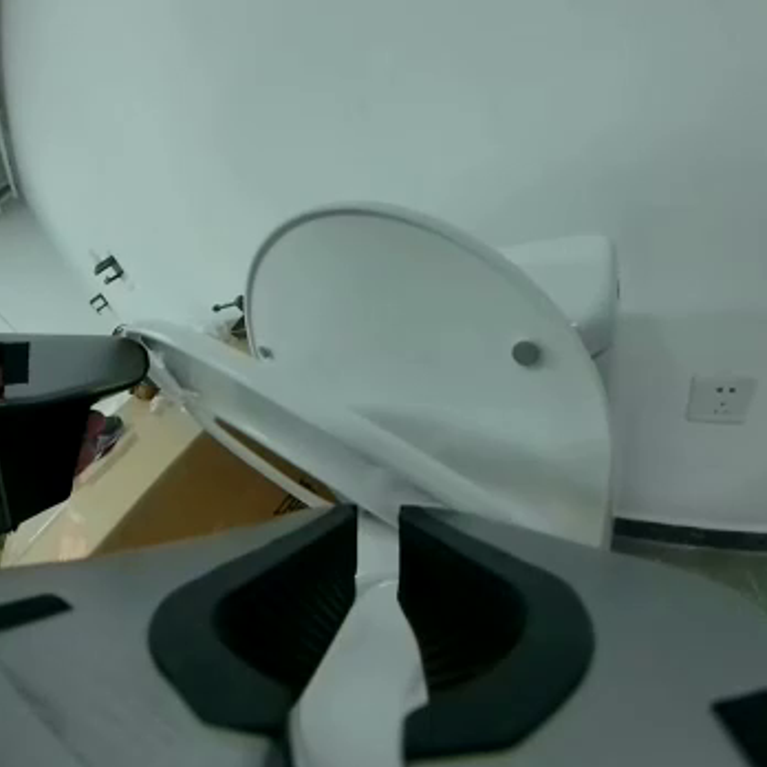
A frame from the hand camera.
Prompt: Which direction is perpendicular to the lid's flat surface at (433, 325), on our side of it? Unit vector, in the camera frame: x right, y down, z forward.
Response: x=-0.57, y=0.60, z=-0.57

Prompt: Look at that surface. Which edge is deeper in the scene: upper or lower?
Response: Lower.

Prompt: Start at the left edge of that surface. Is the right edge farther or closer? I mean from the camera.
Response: Closer.

